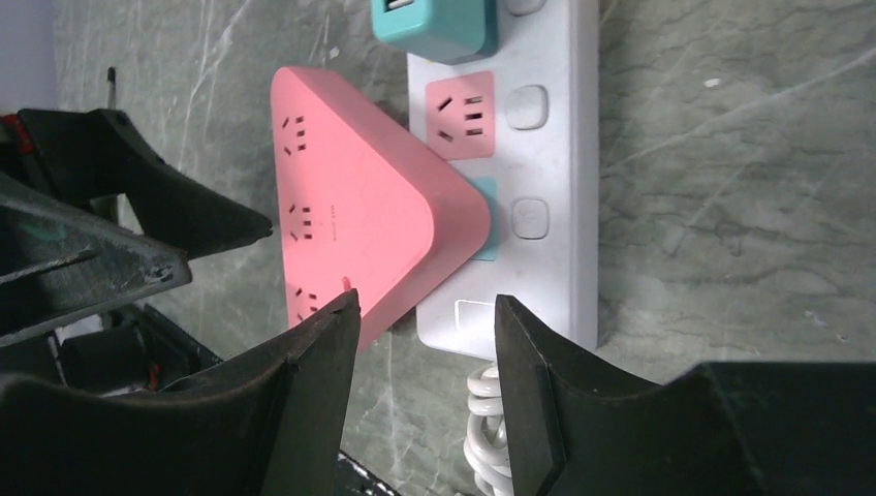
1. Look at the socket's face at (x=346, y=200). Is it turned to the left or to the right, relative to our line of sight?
left
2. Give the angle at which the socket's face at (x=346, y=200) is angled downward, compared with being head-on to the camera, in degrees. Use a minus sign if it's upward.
2
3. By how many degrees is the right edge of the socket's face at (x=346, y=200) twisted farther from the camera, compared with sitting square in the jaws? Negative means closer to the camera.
-42
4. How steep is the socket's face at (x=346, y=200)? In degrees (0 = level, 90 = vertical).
7 deg
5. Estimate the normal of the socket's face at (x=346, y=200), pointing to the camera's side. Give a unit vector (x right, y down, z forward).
[-0.68, 0.09, -0.72]
